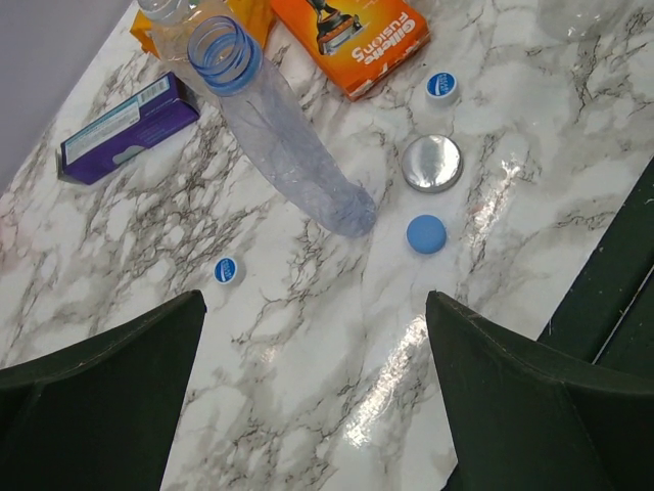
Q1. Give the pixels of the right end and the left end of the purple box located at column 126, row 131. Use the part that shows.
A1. column 191, row 92 and column 56, row 175

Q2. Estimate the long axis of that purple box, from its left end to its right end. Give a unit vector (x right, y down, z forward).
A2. [0.89, -0.40, -0.24]

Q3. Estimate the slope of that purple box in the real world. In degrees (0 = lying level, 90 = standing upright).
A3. 0°

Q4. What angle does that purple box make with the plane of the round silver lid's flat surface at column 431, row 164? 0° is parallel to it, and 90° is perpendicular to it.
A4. 3°

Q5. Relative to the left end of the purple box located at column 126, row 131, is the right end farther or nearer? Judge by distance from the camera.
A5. nearer

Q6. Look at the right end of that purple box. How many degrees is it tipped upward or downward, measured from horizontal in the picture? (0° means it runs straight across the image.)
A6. upward by 31°

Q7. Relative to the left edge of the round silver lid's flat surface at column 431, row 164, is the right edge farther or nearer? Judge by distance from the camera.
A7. nearer

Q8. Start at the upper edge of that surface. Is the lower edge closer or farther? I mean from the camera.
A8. closer

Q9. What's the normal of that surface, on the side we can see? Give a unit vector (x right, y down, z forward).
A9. [-0.38, -0.20, -0.90]

